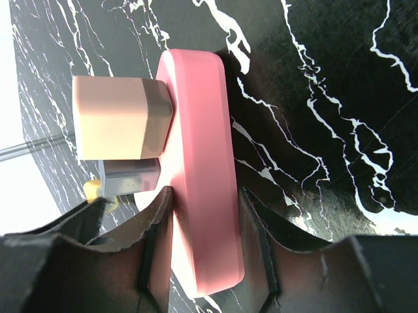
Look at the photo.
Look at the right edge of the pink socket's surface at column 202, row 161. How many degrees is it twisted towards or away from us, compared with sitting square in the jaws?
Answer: away by 15 degrees
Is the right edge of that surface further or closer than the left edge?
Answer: further
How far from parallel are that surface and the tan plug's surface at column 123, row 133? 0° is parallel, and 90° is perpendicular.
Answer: 50 degrees
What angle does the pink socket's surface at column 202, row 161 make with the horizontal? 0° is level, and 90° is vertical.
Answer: 65 degrees
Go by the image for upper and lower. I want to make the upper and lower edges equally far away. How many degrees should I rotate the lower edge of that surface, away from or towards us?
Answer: 0 degrees
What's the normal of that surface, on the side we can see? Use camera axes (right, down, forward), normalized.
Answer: [0.25, -0.02, -0.97]
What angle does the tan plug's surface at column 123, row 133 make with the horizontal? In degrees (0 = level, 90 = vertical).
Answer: 66 degrees
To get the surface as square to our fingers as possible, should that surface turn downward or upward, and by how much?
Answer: turn it up by 2 degrees
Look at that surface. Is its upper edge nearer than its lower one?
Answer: yep
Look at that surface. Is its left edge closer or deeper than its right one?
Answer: closer
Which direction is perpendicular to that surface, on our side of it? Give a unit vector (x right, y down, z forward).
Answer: [0.31, 0.74, -0.60]
